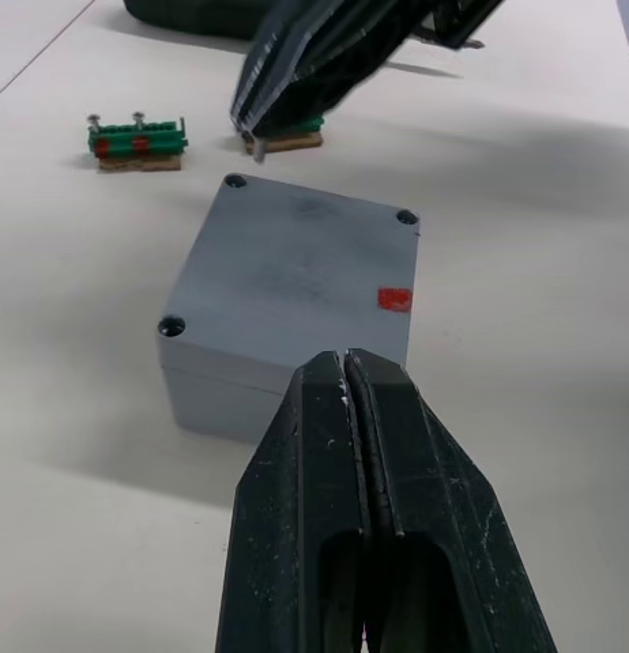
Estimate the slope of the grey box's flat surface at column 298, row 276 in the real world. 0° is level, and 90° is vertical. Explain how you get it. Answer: Normal (right, down, forward): x=0.14, y=-0.58, z=-0.81
Up: x=0.12, y=-0.60, z=-0.79
Result: 2°
